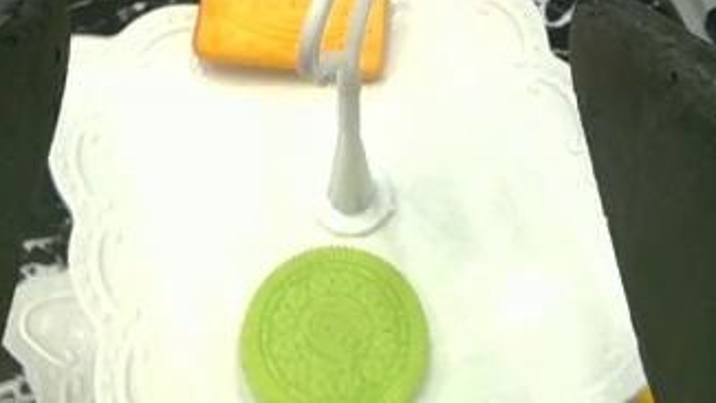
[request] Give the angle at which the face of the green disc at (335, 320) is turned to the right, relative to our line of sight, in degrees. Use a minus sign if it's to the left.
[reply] -1
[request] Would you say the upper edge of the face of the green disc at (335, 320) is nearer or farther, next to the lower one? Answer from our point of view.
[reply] farther
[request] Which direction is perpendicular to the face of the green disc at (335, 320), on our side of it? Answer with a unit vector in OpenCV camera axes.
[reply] x=0.00, y=-0.41, z=-0.91
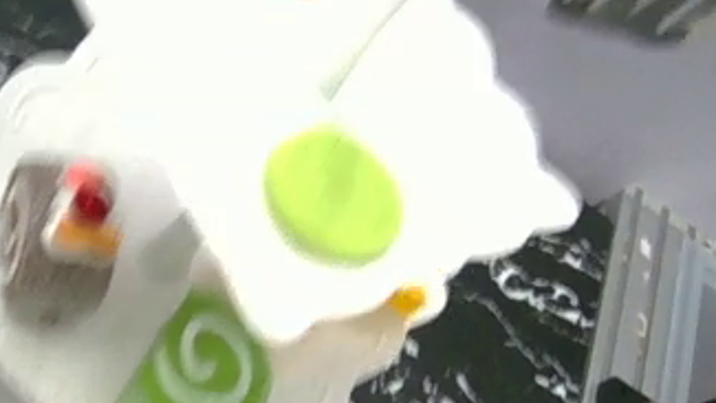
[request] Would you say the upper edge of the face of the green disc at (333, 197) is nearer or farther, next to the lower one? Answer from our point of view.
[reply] farther
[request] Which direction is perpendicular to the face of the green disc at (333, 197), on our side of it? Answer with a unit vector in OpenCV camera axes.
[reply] x=0.53, y=-0.49, z=-0.69
